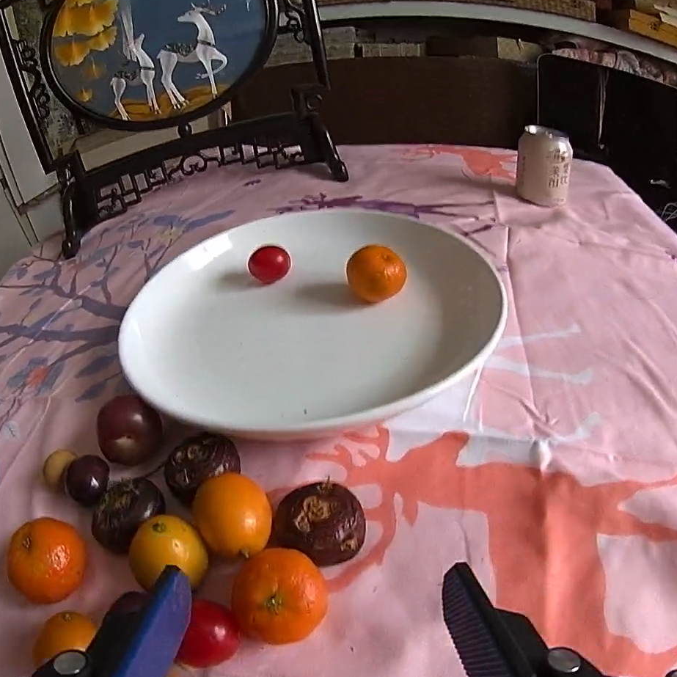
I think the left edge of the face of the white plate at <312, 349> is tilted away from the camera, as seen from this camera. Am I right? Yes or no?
yes
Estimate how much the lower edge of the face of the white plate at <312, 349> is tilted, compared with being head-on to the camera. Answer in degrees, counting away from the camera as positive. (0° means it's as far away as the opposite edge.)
-50
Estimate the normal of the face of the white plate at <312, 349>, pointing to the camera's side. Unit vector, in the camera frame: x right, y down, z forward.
[-0.09, -0.78, -0.62]
